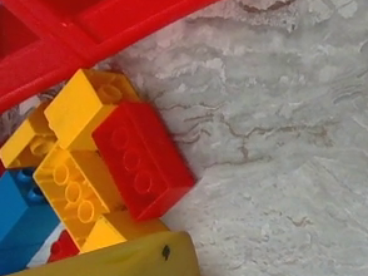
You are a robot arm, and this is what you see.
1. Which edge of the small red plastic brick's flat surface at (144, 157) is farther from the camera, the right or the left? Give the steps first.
Normal (right, down, forward): [-0.66, -0.01, -0.75]
Result: Left.
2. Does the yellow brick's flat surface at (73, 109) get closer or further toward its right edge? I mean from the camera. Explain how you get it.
Normal (right, down, forward): [-0.67, 0.01, -0.74]
Result: Closer.
